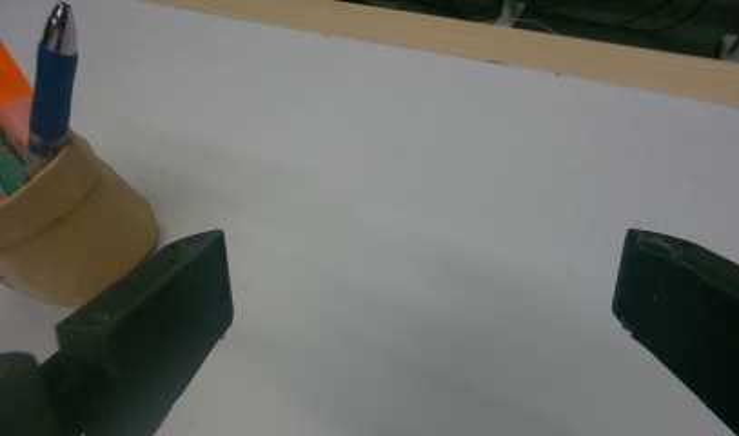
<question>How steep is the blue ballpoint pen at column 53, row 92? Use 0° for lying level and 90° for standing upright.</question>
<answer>47 degrees</answer>
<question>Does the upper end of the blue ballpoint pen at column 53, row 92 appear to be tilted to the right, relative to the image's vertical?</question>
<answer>yes</answer>
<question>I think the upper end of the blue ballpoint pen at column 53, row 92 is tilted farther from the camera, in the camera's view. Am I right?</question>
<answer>no</answer>
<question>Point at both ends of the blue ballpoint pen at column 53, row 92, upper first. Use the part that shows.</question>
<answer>column 65, row 3 and column 40, row 176</answer>
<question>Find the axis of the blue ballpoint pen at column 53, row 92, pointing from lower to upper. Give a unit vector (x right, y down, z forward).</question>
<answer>[0.42, -0.84, -0.36]</answer>
